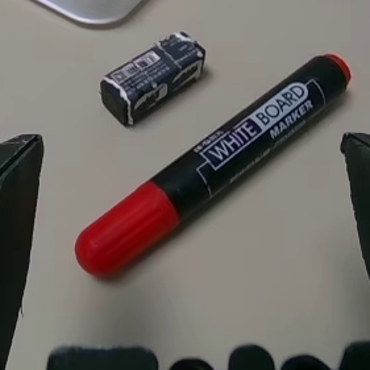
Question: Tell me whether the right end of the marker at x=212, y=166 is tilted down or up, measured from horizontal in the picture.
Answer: Up.

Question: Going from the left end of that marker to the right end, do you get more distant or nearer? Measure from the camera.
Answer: More distant.

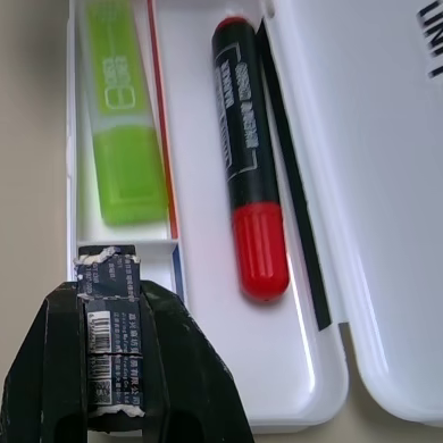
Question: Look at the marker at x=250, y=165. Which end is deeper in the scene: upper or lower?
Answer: Upper.

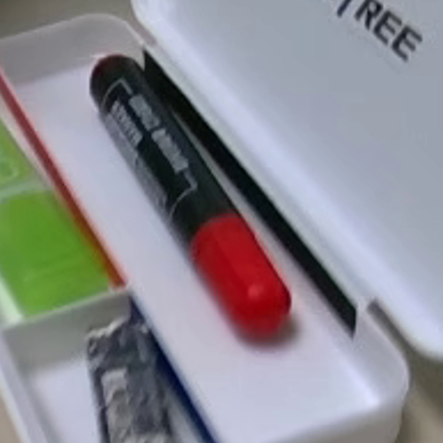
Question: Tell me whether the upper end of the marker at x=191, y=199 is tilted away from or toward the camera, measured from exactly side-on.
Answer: Away.

